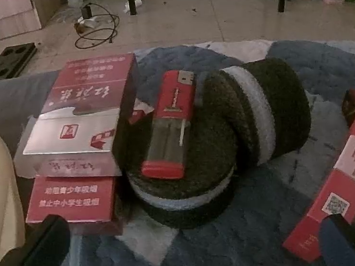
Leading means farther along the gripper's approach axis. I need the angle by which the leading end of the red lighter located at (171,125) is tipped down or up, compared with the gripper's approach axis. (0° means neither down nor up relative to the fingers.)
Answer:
37° up
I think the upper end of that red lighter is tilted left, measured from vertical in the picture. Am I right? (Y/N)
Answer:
N
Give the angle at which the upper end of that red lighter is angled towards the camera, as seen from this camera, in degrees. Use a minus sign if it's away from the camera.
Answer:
-40
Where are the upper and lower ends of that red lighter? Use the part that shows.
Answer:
(180,69) and (164,181)
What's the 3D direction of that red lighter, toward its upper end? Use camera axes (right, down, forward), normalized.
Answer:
(0.10, -0.79, 0.60)
